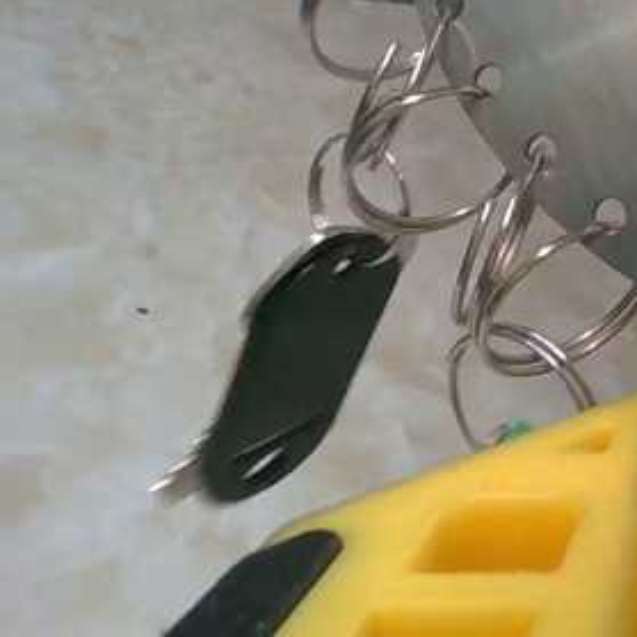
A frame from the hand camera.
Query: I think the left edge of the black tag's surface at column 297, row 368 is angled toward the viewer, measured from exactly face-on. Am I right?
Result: Yes
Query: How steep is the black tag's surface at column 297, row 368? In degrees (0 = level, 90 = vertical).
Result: 81°
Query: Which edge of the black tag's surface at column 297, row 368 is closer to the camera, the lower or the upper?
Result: The upper edge
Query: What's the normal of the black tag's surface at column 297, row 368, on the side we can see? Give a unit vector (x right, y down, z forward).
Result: (0.47, 0.58, -0.67)
